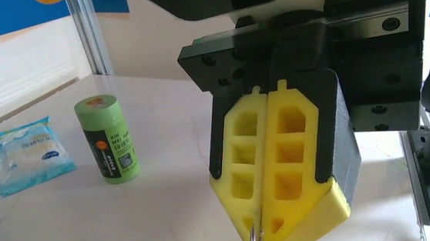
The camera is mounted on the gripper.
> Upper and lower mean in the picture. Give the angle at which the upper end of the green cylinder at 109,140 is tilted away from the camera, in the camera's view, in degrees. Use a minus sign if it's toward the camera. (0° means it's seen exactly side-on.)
-27
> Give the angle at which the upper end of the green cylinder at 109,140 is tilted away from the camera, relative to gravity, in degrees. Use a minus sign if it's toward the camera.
2
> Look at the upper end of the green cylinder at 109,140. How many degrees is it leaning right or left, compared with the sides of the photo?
19 degrees left
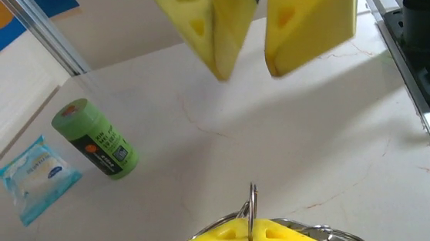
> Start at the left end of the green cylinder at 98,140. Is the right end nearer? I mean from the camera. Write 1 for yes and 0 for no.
0
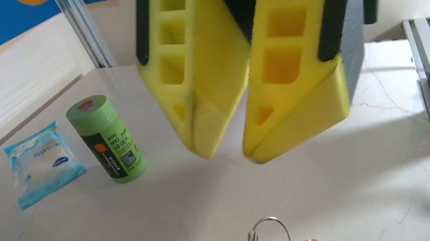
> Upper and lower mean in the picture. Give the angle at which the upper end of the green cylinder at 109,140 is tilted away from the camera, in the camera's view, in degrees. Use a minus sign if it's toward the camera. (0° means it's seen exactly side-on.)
-27
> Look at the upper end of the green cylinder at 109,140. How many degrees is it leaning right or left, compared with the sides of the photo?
32 degrees left
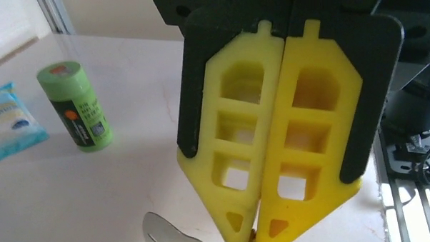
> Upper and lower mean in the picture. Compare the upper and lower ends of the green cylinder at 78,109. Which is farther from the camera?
lower
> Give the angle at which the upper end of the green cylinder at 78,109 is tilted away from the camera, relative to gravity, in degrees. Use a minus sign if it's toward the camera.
2
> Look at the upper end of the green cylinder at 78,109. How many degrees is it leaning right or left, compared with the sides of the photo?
27 degrees left
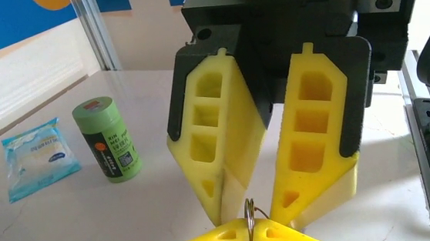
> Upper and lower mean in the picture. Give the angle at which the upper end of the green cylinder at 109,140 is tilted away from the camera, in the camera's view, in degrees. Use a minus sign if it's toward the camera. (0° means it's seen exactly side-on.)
-27
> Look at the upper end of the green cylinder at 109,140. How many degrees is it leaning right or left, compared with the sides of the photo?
29 degrees left
